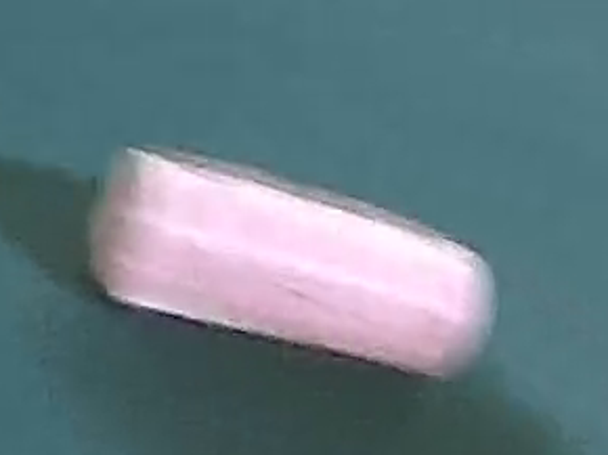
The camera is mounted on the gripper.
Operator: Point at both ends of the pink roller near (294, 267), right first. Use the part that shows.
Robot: (488, 326) and (97, 213)
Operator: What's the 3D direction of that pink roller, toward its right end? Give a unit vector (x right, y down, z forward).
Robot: x=0.85, y=0.24, z=0.46
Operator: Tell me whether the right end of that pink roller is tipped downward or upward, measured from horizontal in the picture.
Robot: Down.
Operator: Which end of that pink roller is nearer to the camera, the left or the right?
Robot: Left.
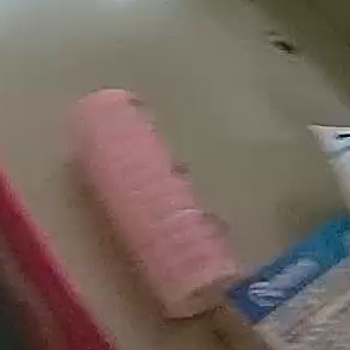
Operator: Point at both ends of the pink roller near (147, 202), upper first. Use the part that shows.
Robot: (88, 94) and (208, 308)
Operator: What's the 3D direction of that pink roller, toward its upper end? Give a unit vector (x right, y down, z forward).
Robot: x=-0.46, y=-0.78, z=0.43
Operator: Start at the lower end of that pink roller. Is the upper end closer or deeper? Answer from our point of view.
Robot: Deeper.
